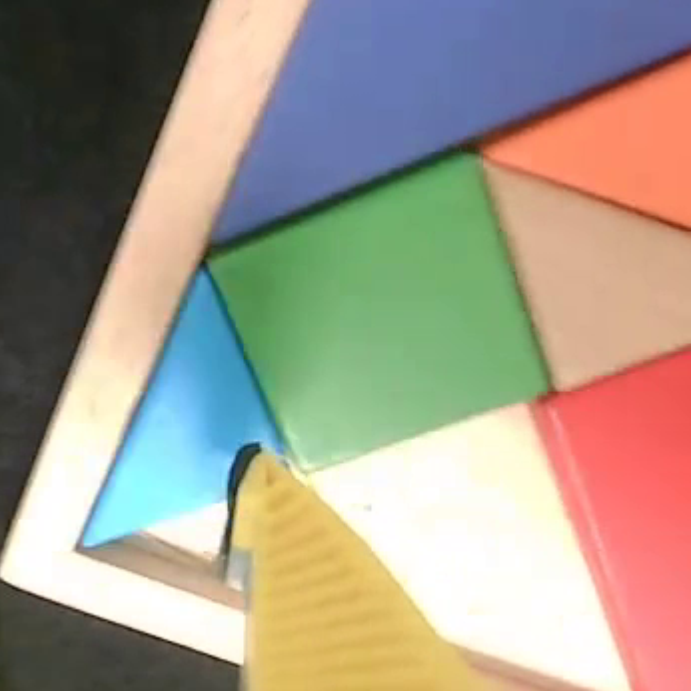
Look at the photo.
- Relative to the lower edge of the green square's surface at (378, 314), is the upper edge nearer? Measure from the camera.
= yes
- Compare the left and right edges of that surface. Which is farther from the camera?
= right
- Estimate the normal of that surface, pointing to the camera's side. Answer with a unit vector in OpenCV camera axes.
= [0.19, 0.36, -0.91]
